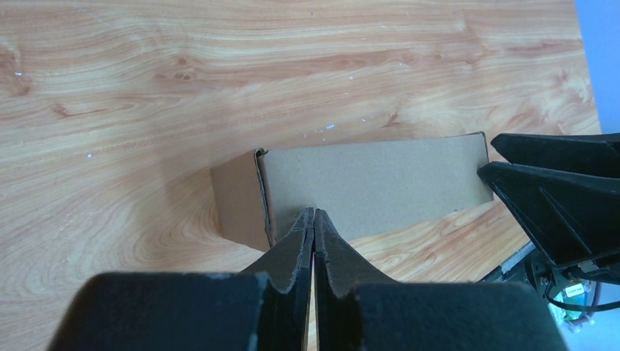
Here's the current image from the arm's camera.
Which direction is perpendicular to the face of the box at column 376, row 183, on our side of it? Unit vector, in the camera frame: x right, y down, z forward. (0.47, -0.15, -0.87)
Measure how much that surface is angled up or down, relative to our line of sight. Up by 10 deg
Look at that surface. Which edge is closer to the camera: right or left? Left
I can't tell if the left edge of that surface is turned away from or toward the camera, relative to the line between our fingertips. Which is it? Toward
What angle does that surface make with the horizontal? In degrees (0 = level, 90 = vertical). 4 deg
